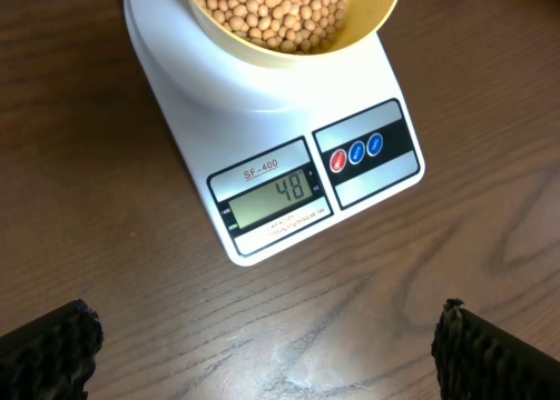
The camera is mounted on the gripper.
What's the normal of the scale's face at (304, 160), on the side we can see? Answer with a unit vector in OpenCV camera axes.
x=0.29, y=0.06, z=-0.95
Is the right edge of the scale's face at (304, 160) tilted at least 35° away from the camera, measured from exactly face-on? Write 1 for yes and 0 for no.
0
